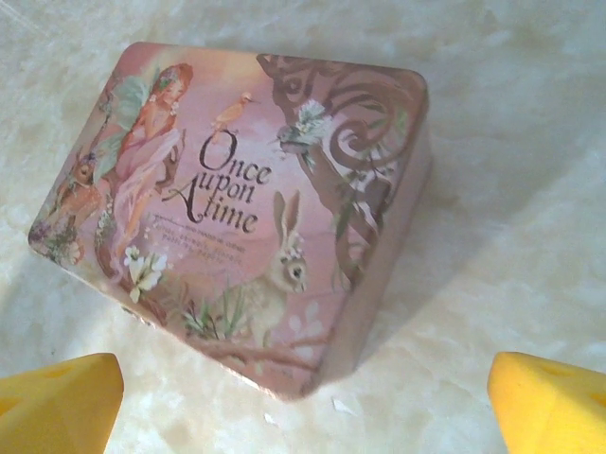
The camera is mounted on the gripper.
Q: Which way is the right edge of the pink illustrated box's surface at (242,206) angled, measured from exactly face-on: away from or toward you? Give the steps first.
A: Normal (right, down, forward): [-0.37, -0.28, -0.88]
Result: Toward me.
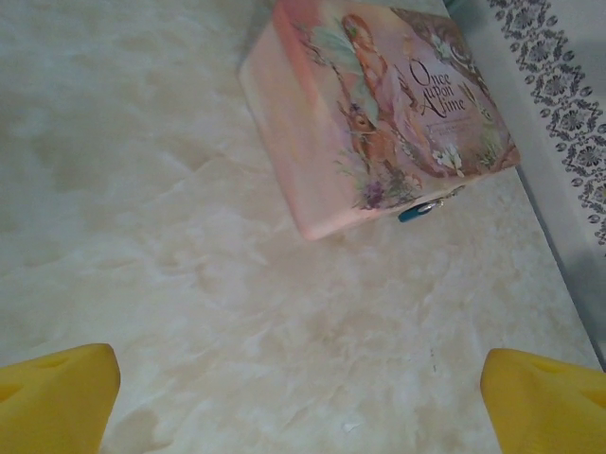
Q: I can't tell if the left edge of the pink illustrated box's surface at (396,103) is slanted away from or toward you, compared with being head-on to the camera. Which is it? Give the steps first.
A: Normal (right, down, forward): [0.53, -0.29, -0.80]
Result: Toward me.
